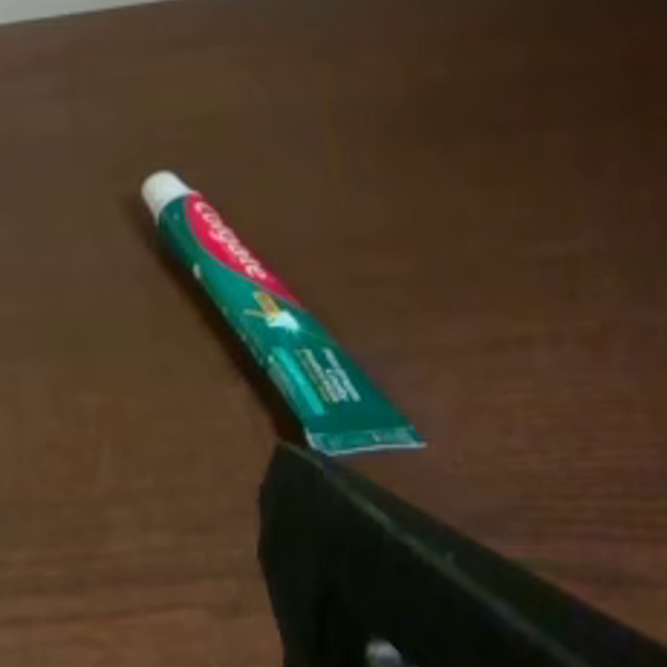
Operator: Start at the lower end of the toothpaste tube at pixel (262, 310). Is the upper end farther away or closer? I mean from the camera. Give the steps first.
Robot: Ends: upper (150, 177); lower (390, 463)
Axis, lower to upper (right, down, forward): x=-0.51, y=-0.65, z=0.56
Result: farther away
